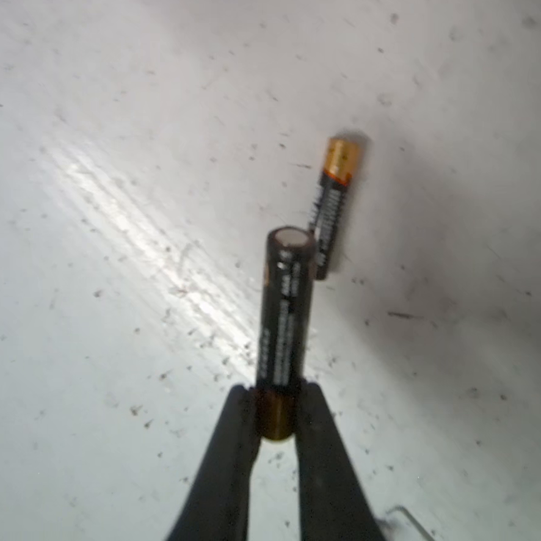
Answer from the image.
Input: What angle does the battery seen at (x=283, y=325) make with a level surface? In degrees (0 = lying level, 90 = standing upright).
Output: 12°
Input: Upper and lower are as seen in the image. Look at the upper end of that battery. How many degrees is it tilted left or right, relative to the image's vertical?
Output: right by 6°
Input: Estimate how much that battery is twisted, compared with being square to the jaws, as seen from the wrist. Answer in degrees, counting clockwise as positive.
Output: 5
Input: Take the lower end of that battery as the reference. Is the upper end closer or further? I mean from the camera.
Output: closer
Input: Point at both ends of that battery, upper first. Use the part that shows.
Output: (x=293, y=226) and (x=272, y=439)
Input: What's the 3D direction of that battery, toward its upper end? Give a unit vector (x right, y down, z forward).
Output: (0.08, -0.88, -0.47)
